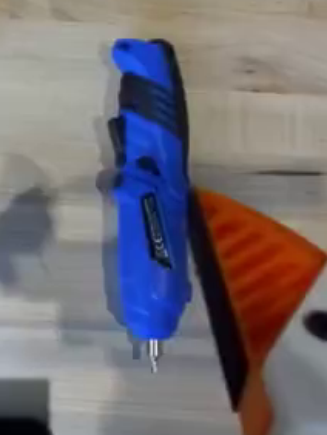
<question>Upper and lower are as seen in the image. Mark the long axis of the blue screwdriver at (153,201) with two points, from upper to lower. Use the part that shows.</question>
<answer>(150,37) and (157,371)</answer>
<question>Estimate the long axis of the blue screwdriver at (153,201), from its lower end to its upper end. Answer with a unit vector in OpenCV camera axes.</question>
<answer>(-0.02, -1.00, 0.03)</answer>
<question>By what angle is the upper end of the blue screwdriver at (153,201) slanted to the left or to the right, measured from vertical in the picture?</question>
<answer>1° to the left</answer>
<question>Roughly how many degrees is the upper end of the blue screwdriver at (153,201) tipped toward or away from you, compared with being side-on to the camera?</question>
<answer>3° away from me</answer>
